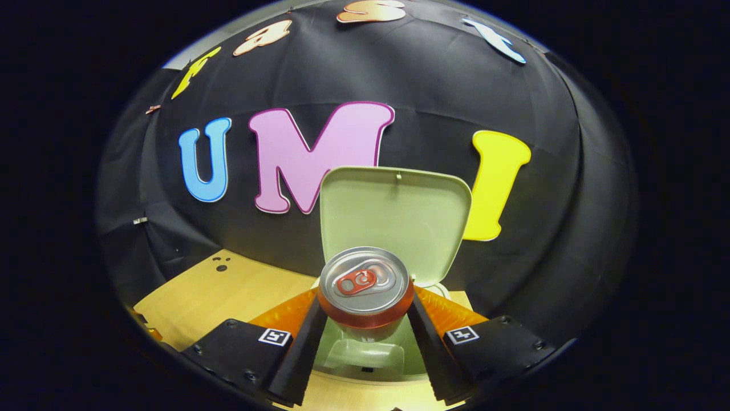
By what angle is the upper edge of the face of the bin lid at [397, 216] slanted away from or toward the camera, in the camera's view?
21 deg toward
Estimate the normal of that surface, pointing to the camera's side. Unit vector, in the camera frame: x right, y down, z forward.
[-0.19, 0.29, -0.94]
